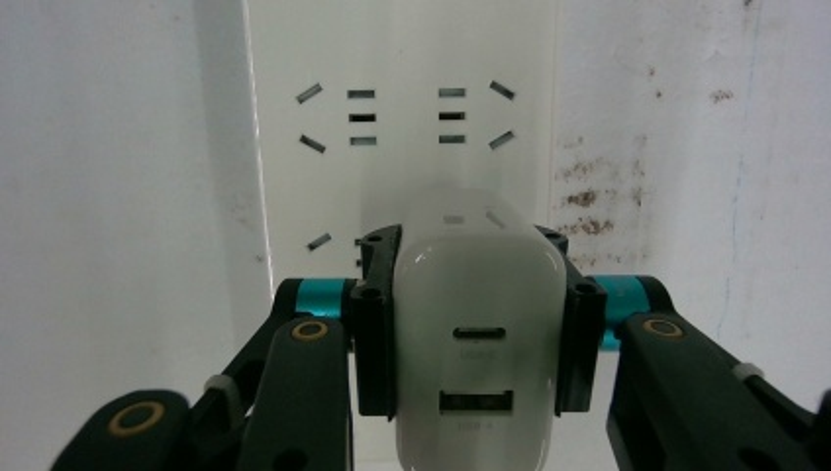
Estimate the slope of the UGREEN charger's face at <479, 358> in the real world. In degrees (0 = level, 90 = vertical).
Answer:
2°
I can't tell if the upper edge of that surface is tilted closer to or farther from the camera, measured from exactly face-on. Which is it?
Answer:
closer
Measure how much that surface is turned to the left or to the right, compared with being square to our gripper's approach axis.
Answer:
1° right
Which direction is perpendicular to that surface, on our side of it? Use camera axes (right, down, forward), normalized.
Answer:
[0.03, 0.24, -0.97]
